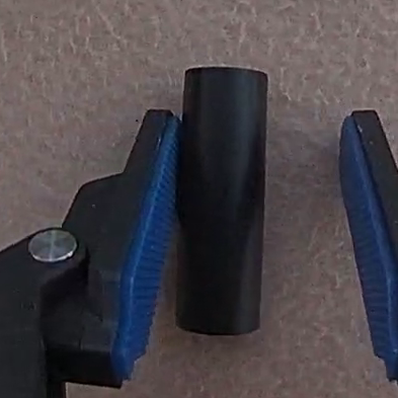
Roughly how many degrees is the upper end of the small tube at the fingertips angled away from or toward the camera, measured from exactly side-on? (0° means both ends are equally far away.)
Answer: 10° toward
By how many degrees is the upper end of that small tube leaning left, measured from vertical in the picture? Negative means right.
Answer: -1
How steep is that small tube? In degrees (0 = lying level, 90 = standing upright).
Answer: 7°
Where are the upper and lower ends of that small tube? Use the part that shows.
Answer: 225,67 and 220,334
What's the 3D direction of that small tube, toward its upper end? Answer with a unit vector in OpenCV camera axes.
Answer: (0.02, -0.99, -0.16)
